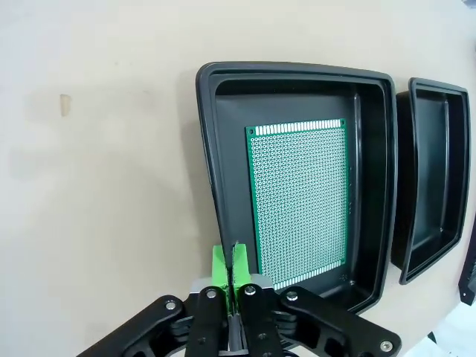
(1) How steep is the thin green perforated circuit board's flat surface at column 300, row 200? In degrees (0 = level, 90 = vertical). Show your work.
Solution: Normal (right, down, forward): [0.34, 0.15, -0.93]
Up: [0.35, 0.15, -0.92]
Result: 1 degree.
